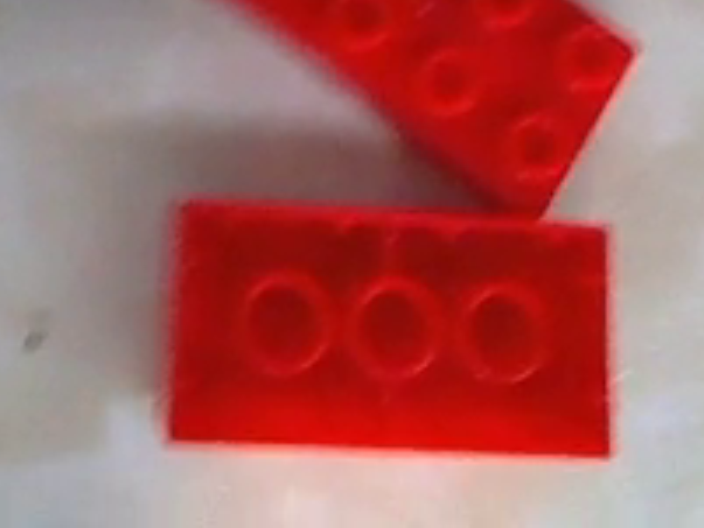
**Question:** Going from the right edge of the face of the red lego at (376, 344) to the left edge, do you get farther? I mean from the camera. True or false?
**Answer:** false

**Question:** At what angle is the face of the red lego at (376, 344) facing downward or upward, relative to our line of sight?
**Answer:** down by 5 degrees

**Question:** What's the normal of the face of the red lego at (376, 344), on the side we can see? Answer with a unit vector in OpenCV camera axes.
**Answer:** (0.25, 0.03, -0.97)

